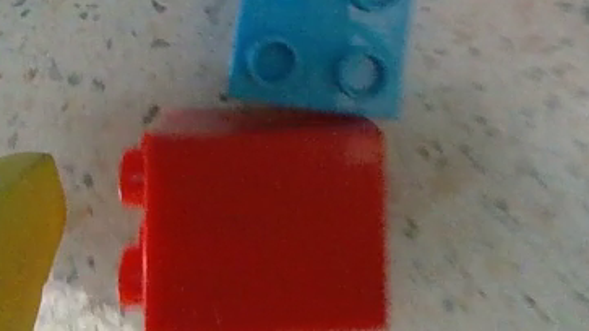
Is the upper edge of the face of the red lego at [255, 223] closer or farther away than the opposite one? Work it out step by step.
Normal (right, down, forward): [0.06, 0.18, -0.98]
Result: Closer
